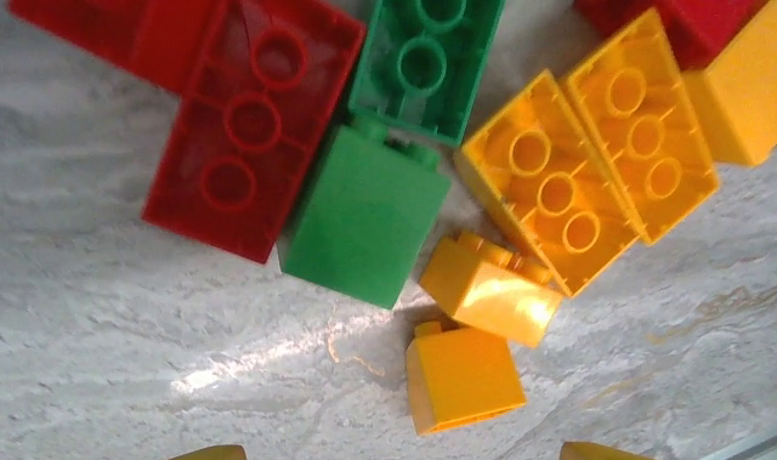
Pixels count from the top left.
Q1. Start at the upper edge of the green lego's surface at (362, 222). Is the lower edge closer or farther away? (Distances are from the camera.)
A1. farther away

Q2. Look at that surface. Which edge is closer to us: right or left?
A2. left

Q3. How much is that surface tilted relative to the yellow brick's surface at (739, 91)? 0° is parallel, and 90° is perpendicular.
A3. 1°

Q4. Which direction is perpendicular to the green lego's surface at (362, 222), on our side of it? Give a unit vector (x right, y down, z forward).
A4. [0.25, 0.21, -0.95]

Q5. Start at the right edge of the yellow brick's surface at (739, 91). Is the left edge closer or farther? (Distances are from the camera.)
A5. closer

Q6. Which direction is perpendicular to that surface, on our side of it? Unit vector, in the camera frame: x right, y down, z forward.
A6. [0.24, 0.21, -0.95]

